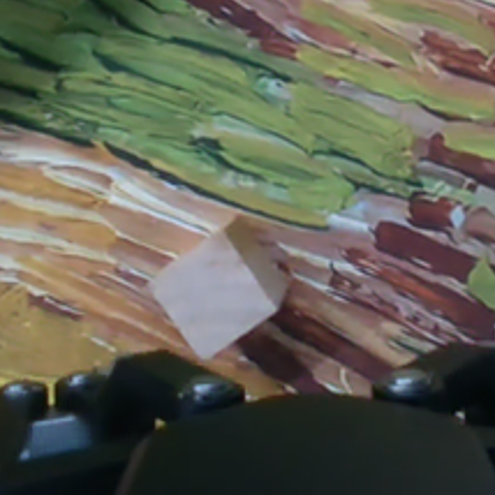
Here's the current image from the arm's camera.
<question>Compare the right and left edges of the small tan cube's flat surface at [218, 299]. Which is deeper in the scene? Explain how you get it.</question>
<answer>Normal (right, down, forward): x=-0.15, y=0.15, z=-0.98
Result: left</answer>
